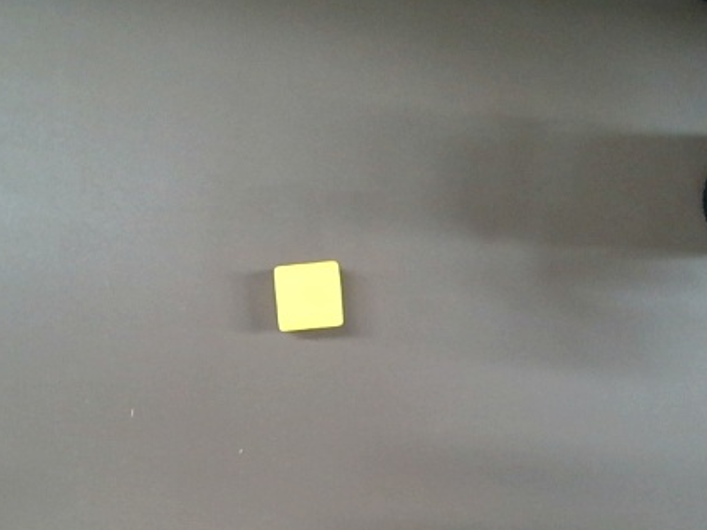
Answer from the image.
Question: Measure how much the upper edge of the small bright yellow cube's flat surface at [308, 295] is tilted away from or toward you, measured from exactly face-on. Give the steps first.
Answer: Normal (right, down, forward): x=0.14, y=-0.06, z=-0.99
Result: 1° away

